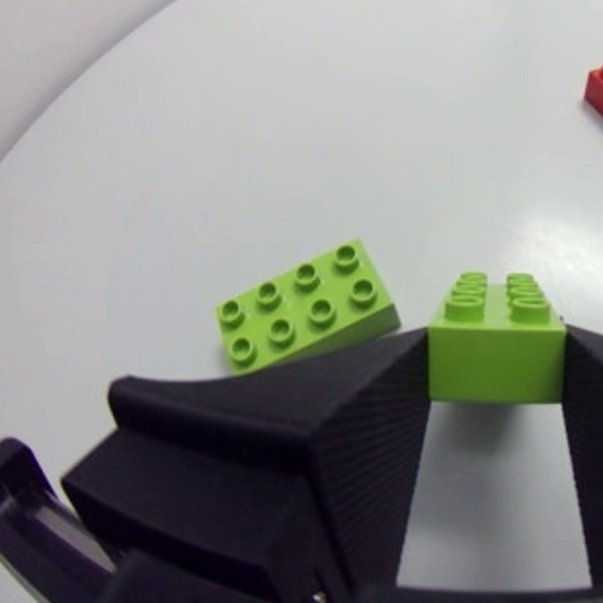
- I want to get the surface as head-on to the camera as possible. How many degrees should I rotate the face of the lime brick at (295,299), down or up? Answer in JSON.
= {"turn": "down", "degrees": 27}
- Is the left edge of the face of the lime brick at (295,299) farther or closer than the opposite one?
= farther
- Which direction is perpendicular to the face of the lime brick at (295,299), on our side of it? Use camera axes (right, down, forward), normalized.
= x=-0.30, y=-0.42, z=-0.85
